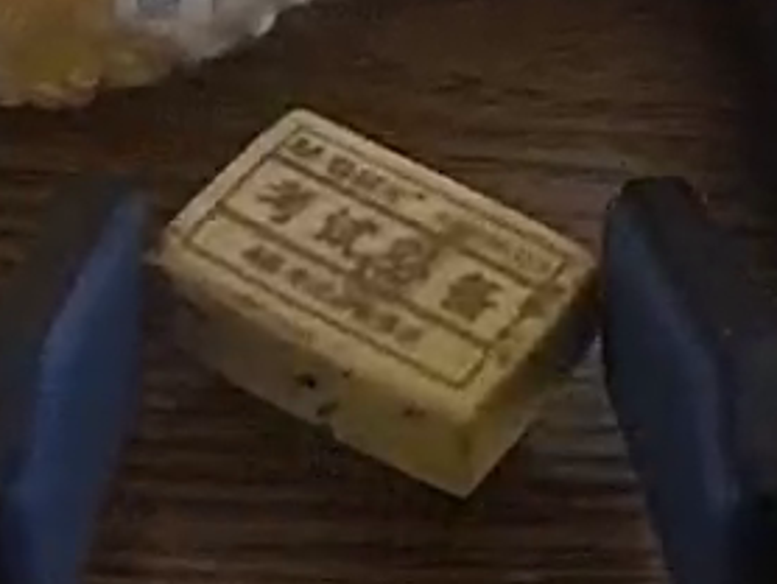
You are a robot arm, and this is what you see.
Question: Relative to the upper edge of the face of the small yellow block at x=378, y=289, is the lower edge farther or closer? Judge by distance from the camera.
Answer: Closer

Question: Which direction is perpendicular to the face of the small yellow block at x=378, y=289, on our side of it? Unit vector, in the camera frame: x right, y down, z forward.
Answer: [0.02, -0.64, -0.77]

